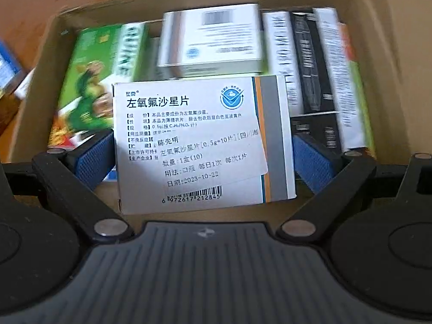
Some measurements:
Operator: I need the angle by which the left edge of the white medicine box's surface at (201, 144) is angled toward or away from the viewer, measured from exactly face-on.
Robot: 8° toward.
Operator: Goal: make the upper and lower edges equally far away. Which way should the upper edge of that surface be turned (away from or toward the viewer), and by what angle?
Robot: 0°.
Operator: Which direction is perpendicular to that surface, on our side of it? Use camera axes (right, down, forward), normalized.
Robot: x=0.18, y=0.06, z=-0.98
